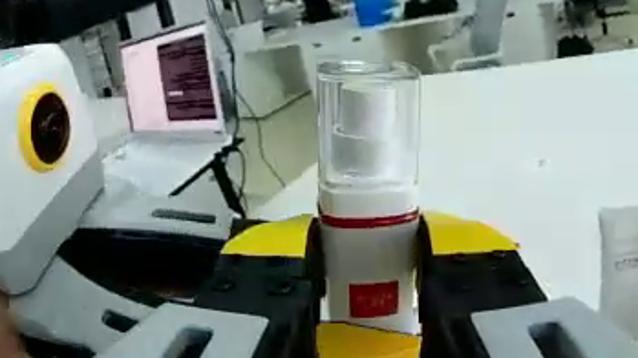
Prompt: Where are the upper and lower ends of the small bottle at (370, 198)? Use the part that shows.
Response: (369, 61) and (370, 332)

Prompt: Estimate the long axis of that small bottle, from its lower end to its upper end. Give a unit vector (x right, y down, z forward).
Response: (-0.03, -0.94, -0.34)

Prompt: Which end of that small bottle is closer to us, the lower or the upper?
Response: The upper end

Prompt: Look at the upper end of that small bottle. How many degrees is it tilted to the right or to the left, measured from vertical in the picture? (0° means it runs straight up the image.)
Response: 0 deg

